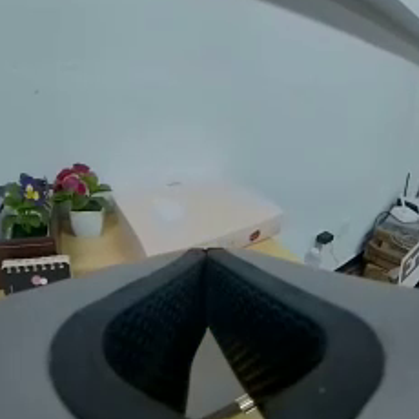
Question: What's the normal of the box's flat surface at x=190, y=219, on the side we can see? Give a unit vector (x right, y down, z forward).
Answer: (0.10, -0.86, -0.50)

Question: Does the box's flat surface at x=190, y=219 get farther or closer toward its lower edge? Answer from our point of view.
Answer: closer

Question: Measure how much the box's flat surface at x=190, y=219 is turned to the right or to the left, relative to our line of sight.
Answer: right by 8 deg

